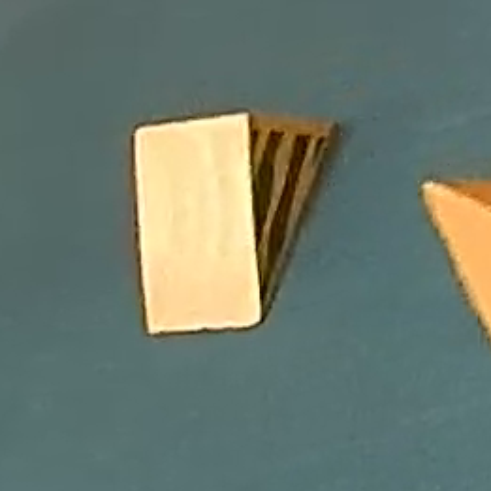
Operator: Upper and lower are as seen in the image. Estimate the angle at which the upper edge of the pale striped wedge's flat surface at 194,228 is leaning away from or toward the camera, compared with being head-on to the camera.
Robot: 2 deg toward
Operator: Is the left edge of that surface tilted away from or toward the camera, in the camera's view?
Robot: away
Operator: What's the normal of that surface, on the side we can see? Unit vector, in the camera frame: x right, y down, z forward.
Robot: (-0.49, 0.04, -0.87)
